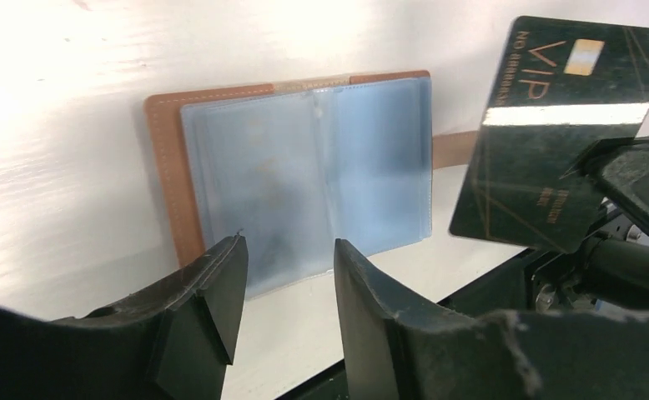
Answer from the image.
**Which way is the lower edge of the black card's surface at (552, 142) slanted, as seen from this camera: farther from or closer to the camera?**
farther from the camera

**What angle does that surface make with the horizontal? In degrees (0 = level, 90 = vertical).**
37°

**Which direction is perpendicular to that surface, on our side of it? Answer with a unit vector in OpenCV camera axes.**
[-0.07, 0.36, -0.93]

